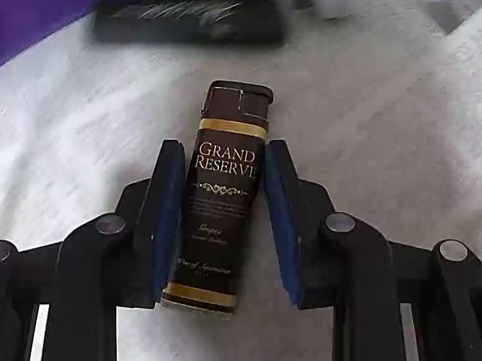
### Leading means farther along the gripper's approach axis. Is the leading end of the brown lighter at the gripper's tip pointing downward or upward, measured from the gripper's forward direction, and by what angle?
44° up.

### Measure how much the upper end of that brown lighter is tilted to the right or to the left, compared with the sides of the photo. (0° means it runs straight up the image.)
11° right.

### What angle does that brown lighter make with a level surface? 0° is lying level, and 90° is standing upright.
1°.

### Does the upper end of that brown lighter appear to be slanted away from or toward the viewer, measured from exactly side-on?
Away.

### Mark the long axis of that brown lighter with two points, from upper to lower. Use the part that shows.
[243, 82] and [199, 312]

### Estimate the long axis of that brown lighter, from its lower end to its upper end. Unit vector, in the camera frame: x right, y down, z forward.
x=0.16, y=-0.96, z=0.22

